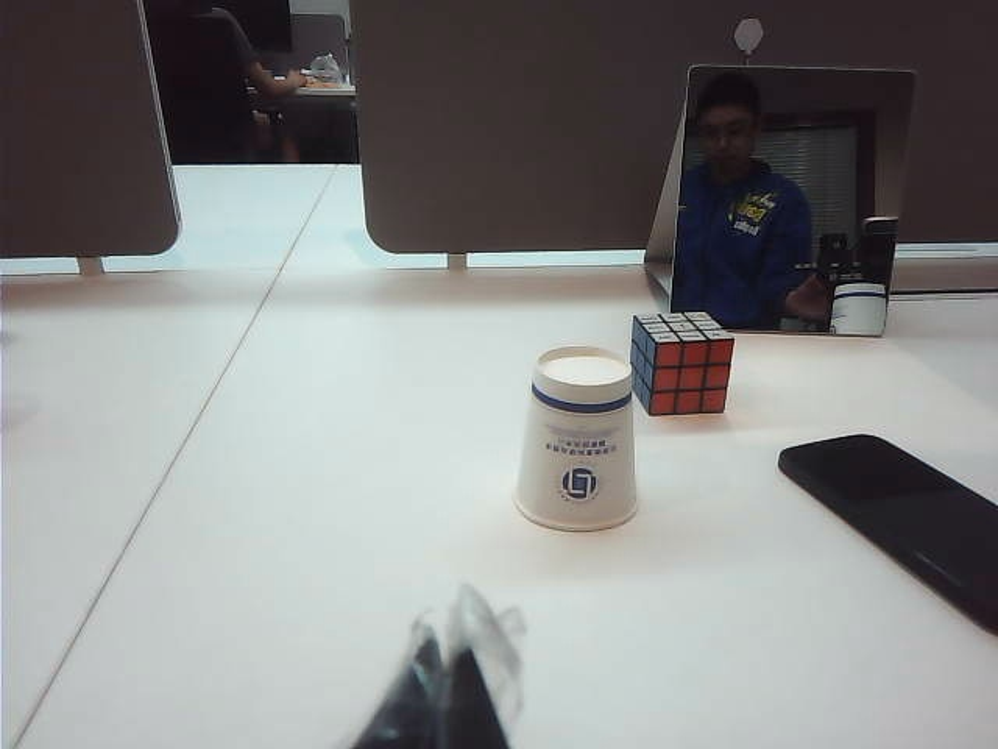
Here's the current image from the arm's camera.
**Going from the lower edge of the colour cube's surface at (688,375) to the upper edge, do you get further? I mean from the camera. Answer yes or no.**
No

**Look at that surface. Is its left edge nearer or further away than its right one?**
Nearer

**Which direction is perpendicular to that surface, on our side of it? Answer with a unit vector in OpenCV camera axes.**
(0.11, 0.41, -0.90)

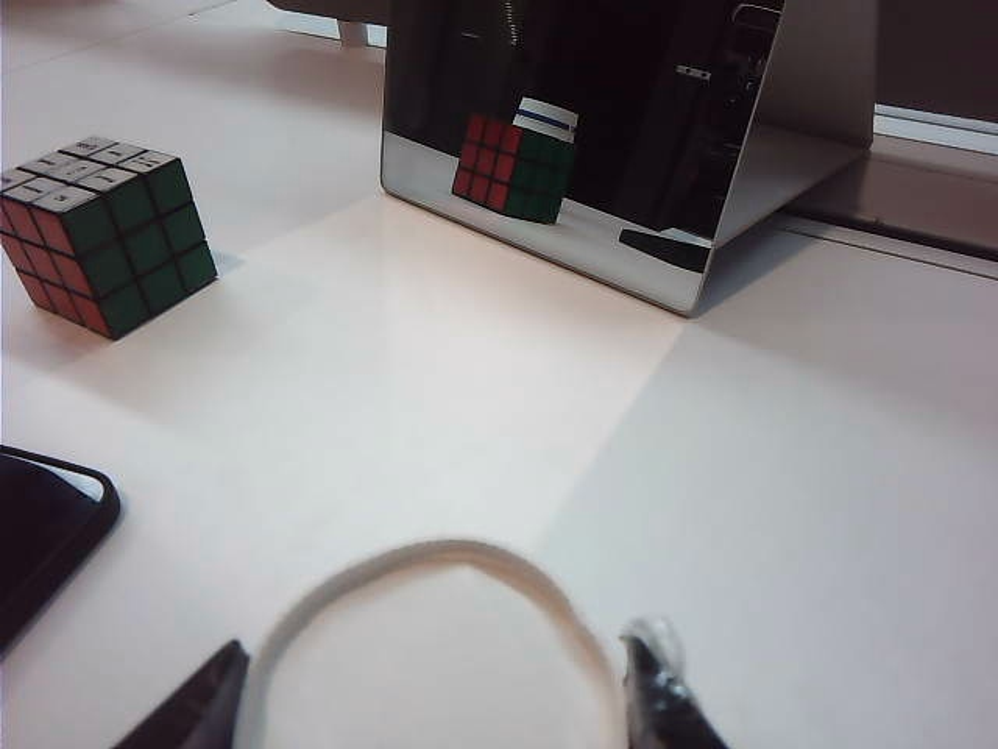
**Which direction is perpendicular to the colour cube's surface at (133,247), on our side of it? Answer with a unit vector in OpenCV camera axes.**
(0.85, 0.30, -0.42)

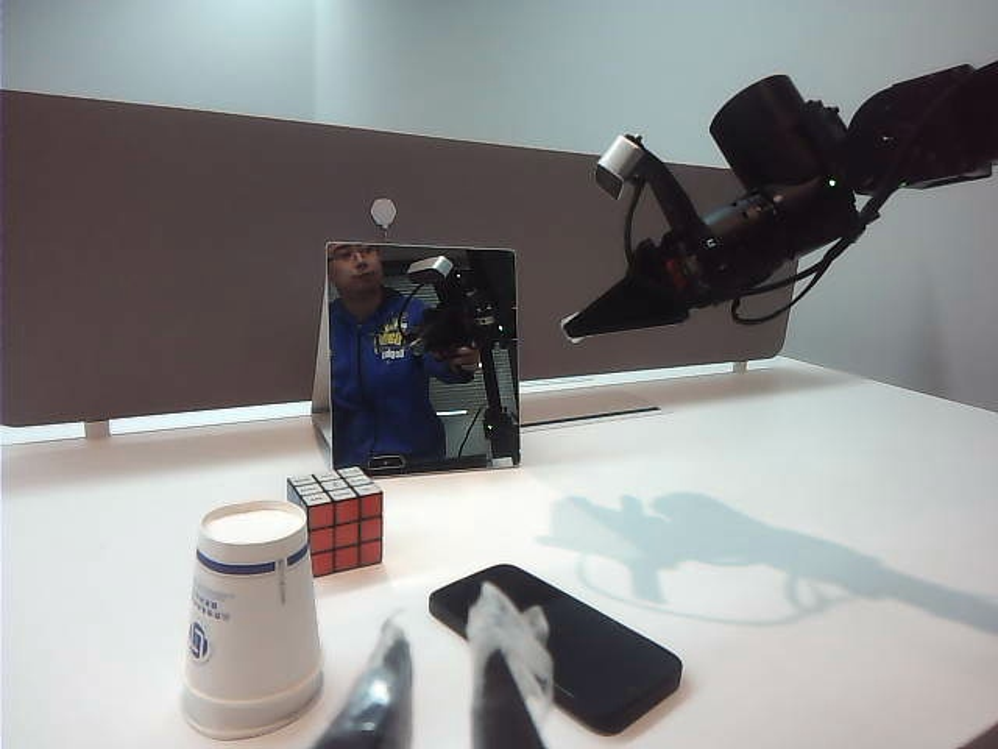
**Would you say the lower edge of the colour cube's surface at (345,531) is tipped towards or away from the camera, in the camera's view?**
Away from the camera

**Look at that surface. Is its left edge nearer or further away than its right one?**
Nearer

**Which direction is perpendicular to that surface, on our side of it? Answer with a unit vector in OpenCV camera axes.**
(0.51, 0.22, -0.83)

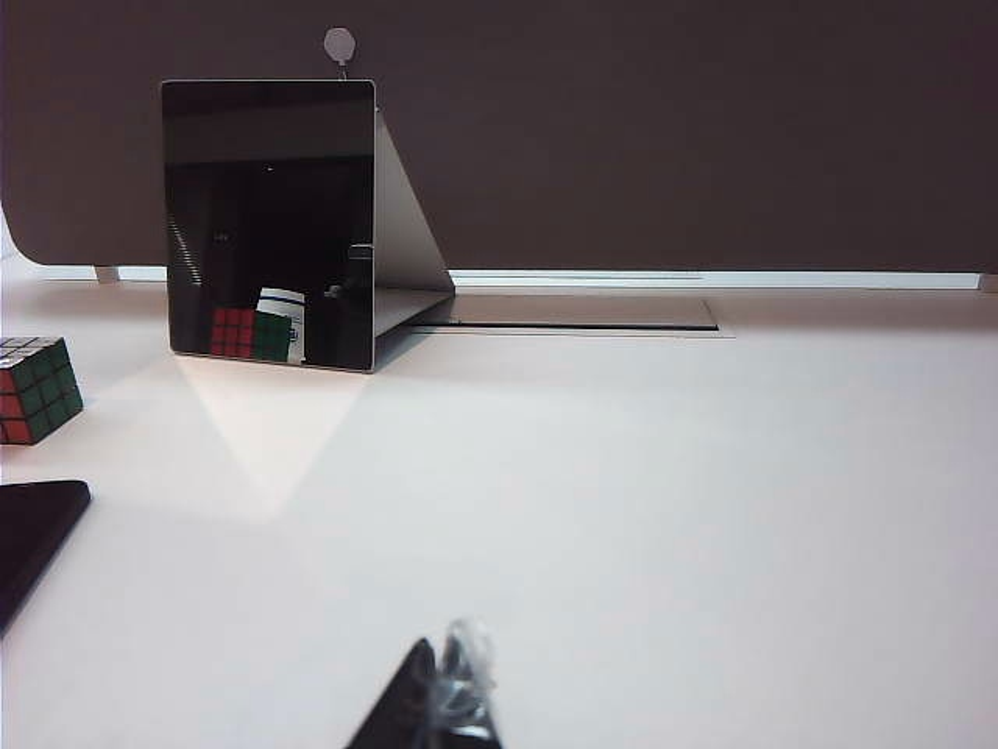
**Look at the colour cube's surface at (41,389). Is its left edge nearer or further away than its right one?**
Nearer

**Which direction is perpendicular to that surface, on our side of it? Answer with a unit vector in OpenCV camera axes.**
(0.99, 0.01, -0.12)

